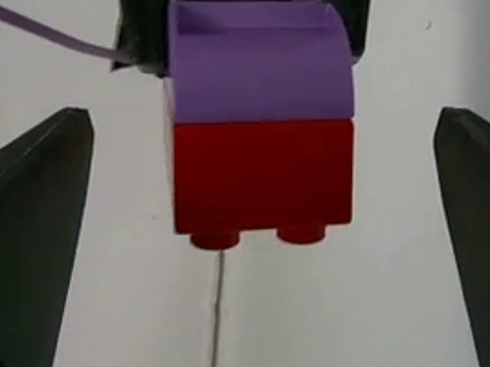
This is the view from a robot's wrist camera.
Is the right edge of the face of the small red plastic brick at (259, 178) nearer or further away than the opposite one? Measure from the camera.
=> further away
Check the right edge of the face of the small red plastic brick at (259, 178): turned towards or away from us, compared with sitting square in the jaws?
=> away from us
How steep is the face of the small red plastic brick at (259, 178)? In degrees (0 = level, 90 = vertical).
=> 58 deg
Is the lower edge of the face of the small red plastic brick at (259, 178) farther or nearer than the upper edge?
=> farther
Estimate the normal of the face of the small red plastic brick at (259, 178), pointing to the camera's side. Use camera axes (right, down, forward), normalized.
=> [0.12, 0.32, -0.94]
